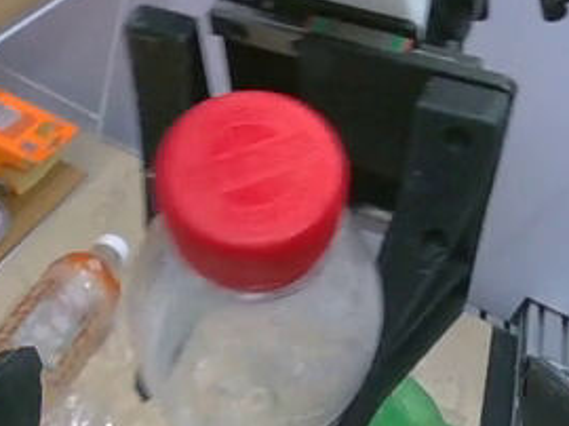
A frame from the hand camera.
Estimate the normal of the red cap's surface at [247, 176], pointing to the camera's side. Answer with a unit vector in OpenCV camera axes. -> (0.01, -0.53, -0.85)
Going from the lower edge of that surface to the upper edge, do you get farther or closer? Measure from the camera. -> Farther
